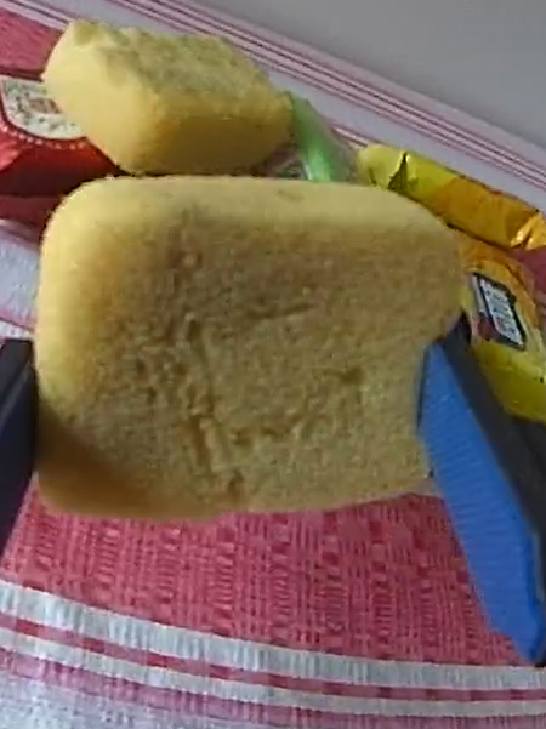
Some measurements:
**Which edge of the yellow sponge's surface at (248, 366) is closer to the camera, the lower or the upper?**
upper

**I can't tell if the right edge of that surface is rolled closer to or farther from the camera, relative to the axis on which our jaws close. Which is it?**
farther

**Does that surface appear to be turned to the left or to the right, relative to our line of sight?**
right

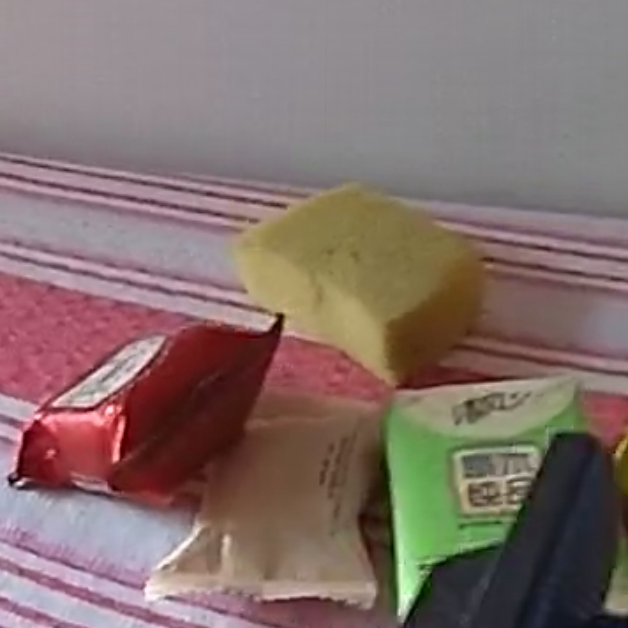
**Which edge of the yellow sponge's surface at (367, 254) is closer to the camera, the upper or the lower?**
lower

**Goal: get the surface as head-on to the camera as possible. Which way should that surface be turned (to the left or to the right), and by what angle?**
turn it right by 6 deg

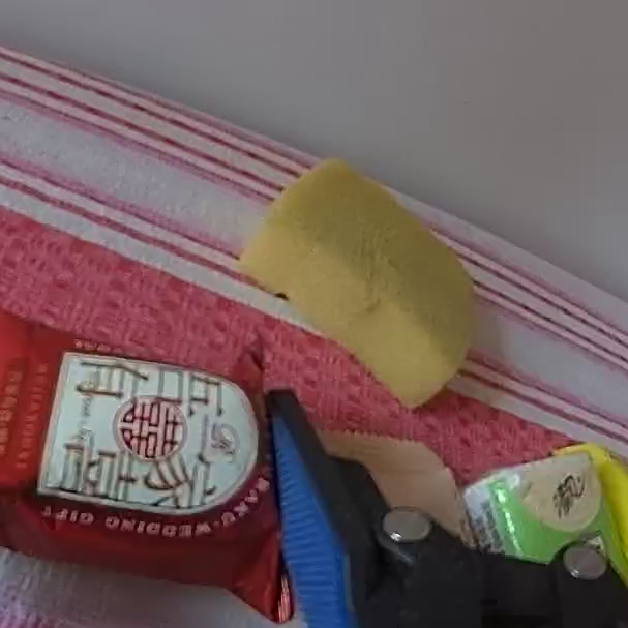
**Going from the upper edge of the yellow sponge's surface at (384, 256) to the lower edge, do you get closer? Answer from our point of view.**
yep

